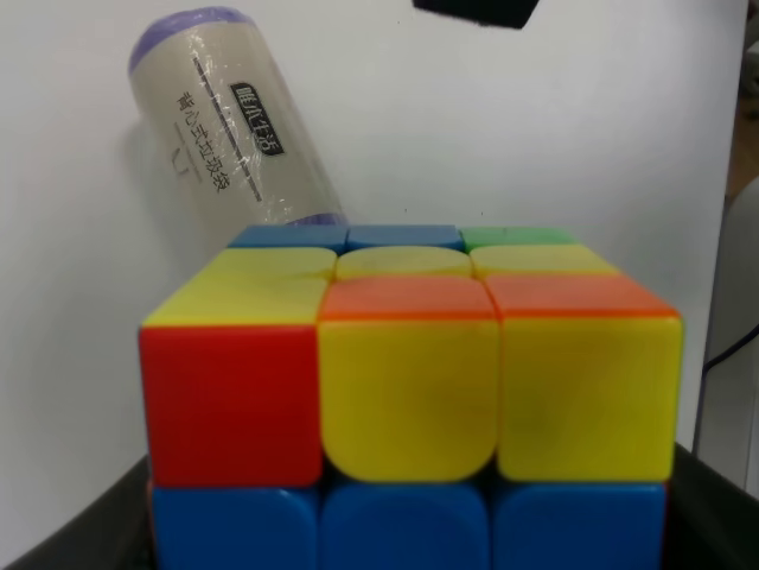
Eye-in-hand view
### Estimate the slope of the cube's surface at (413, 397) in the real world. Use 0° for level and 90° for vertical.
23 degrees

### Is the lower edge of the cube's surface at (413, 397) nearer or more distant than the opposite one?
More distant

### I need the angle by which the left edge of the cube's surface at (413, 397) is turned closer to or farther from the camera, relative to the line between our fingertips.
1 degree farther

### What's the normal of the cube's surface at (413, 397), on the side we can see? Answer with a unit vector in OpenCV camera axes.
x=-0.02, y=0.24, z=-0.97

